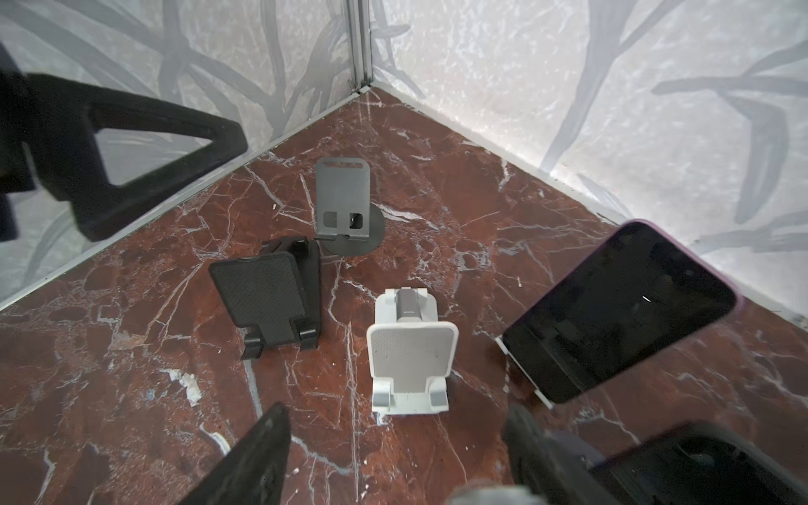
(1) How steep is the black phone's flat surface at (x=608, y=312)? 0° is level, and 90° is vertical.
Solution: 62°
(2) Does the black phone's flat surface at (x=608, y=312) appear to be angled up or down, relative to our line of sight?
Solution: down
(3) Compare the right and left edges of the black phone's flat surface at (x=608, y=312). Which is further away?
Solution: the left edge
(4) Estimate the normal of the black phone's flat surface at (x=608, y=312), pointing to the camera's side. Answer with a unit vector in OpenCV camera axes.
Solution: [-0.71, 0.17, -0.68]
